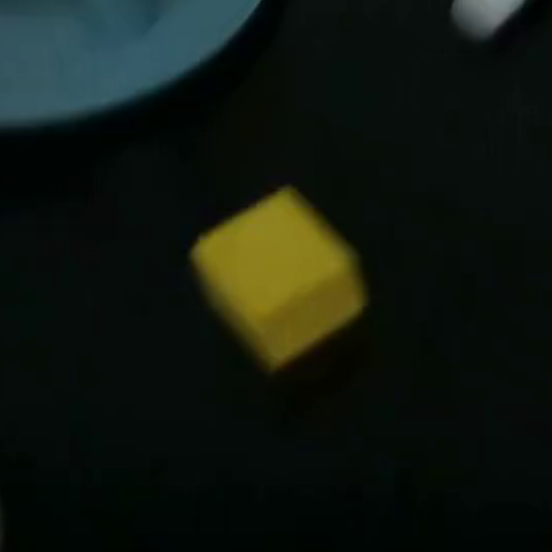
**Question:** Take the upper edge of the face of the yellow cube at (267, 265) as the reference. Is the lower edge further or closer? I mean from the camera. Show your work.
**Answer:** Normal (right, down, forward): (-0.14, -0.54, -0.83)
Result: Closer.

